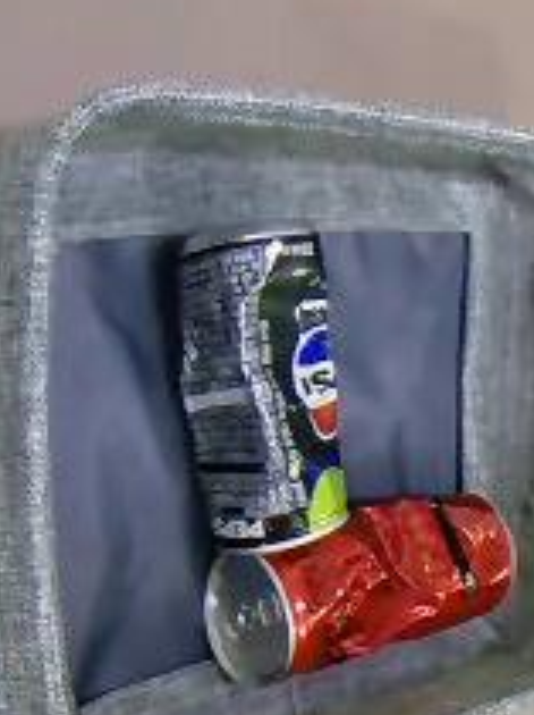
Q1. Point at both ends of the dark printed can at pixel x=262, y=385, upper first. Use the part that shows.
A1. x=253, y=224 and x=279, y=545

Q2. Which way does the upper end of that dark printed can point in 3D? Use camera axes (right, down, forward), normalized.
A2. (-0.12, -0.99, -0.08)

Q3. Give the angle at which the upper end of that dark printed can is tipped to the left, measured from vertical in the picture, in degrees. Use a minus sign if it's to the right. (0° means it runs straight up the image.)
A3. 5

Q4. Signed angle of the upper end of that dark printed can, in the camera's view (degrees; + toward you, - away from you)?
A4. 6

